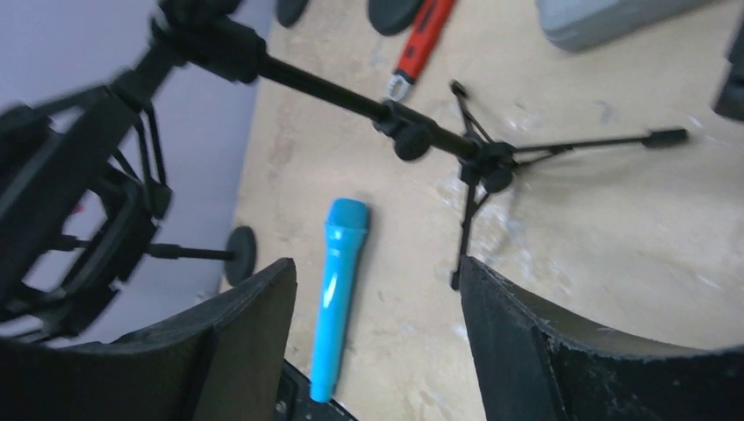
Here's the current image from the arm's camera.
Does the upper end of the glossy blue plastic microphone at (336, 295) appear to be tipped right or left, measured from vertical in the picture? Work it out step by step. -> Ends: upper (351, 199); lower (319, 402)
Result: Right.
